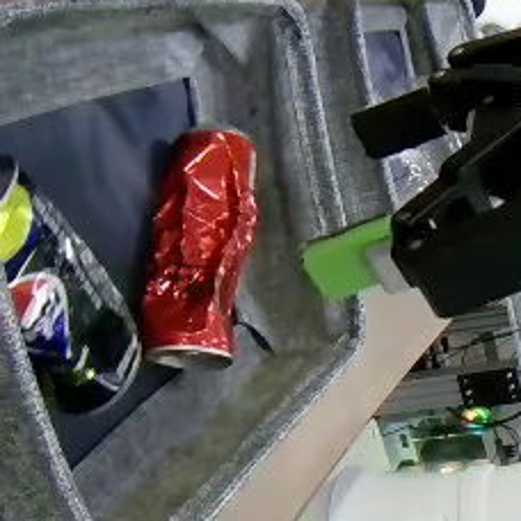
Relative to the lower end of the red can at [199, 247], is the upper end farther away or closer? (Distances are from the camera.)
Farther away
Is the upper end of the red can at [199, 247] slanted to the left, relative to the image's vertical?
No
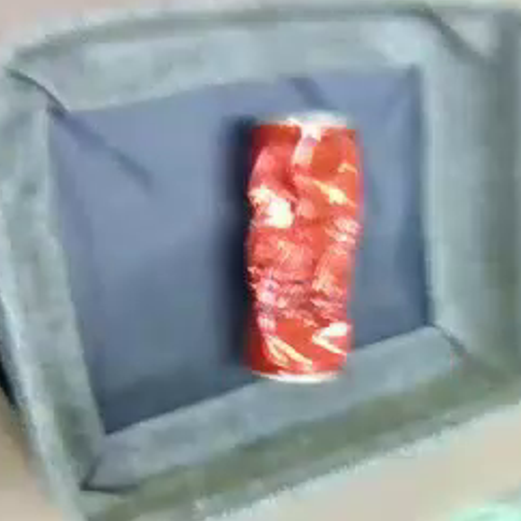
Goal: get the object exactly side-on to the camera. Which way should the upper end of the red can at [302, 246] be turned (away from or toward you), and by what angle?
Turn it 4 deg away from me
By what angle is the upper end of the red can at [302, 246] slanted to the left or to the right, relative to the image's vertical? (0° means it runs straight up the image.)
1 deg to the right
